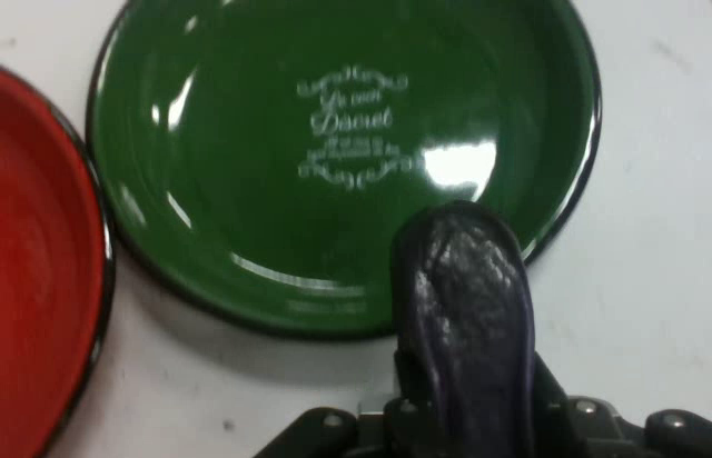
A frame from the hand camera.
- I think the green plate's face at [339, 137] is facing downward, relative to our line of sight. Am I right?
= No
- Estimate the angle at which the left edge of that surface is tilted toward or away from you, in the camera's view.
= 4 deg away
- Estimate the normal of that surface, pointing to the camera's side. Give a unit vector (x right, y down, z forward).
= [-0.03, -0.33, -0.94]
